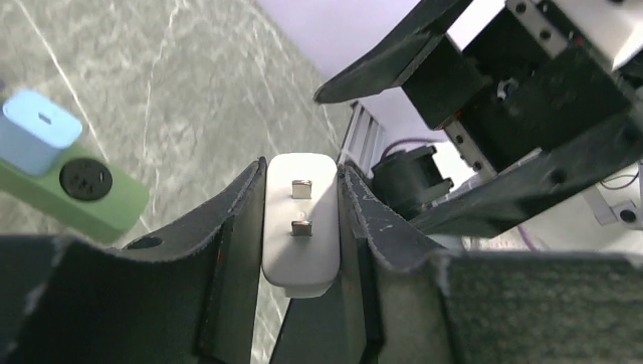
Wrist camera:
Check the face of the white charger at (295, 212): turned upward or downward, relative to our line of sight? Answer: Up
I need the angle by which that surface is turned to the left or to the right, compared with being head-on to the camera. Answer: 0 degrees
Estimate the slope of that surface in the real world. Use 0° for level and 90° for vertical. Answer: 44 degrees
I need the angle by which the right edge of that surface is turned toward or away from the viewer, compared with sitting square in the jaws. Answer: 4 degrees away
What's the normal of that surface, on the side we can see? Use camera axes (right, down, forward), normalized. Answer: (0.06, -0.43, -0.90)
